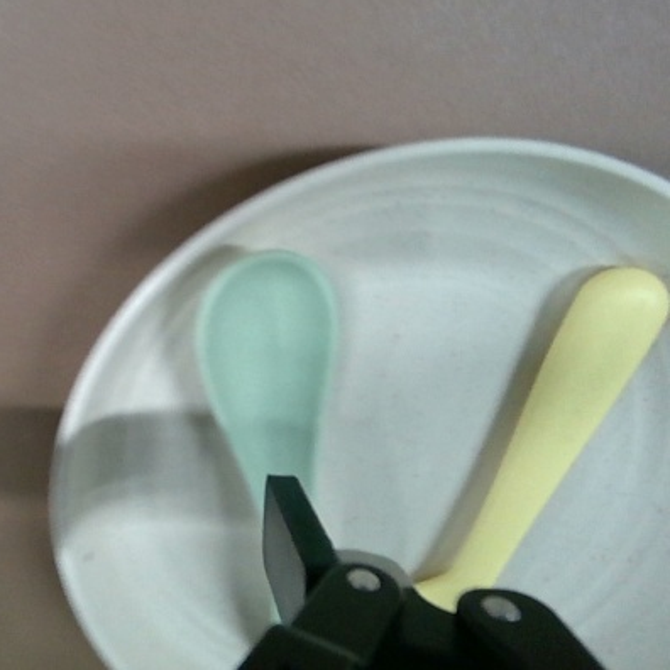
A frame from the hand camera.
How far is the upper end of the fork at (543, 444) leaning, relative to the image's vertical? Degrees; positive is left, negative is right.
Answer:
-30
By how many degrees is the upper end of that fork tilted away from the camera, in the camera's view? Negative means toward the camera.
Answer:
-16
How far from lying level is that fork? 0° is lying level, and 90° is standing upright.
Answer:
1°.
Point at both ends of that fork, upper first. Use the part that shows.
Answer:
(642, 270) and (447, 613)
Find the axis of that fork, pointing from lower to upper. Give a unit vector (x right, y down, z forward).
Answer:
[0.38, -0.89, -0.25]
